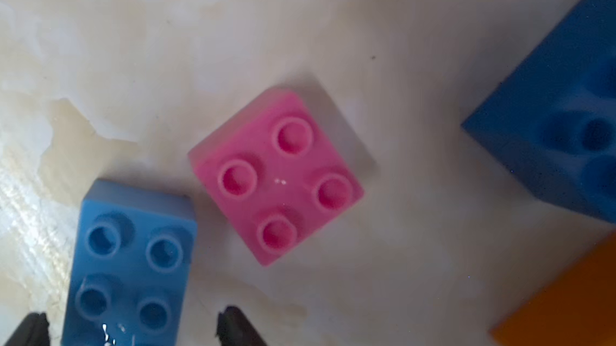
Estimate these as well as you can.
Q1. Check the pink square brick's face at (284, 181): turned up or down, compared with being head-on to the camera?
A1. Down

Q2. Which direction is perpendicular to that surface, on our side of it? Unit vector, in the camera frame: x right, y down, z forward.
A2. (0.28, 0.24, -0.93)

